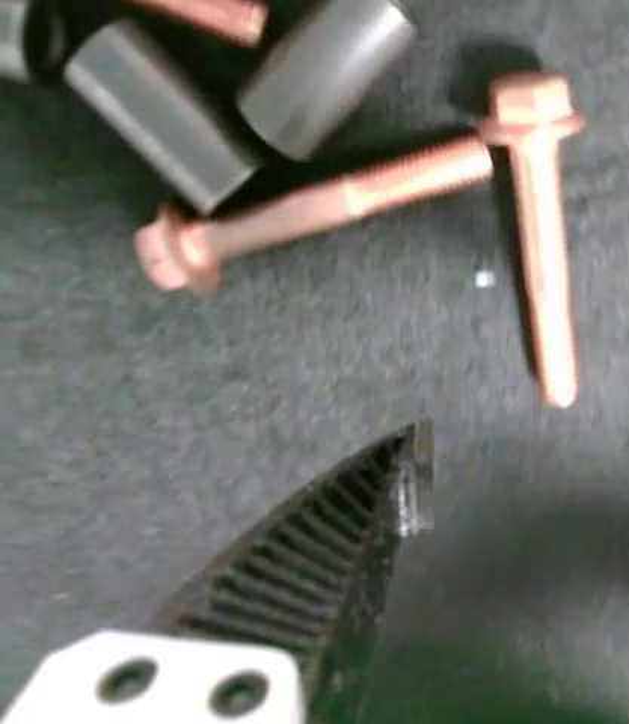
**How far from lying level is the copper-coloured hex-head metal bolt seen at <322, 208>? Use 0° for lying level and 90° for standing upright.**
3 deg

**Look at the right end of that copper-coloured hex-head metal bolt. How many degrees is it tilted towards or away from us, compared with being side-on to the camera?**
16 deg towards

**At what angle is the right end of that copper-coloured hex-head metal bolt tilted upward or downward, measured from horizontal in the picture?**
19 deg up

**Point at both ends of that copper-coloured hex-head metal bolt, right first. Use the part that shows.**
<489, 151> and <143, 268>

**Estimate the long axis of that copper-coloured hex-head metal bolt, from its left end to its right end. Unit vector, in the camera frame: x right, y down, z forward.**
(0.89, -0.29, -0.34)

